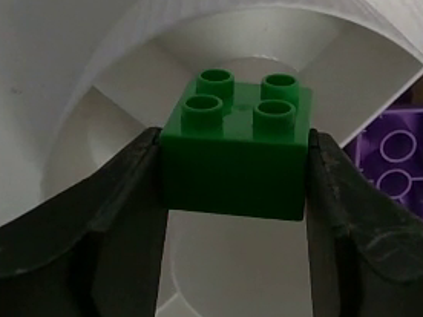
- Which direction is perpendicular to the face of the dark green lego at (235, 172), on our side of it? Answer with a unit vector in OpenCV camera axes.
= (-0.15, 0.53, -0.84)
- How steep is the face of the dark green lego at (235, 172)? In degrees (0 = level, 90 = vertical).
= 10°
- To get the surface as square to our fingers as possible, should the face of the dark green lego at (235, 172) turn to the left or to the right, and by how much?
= Turn it 4° right
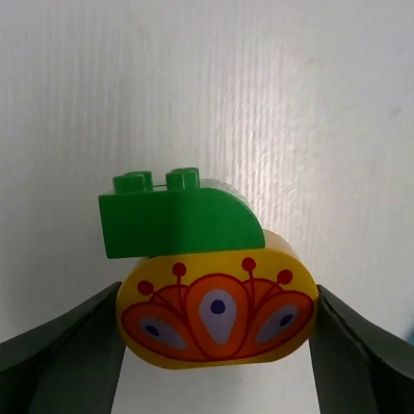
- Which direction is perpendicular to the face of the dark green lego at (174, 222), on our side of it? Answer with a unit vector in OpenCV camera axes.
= (-0.04, 0.09, -1.00)
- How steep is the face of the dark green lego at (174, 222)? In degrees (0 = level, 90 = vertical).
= 6°
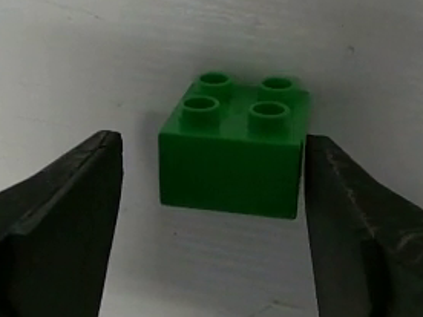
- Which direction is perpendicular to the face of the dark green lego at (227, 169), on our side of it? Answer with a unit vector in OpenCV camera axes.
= (-0.20, 0.45, -0.87)
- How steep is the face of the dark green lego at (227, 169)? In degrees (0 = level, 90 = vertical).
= 1°
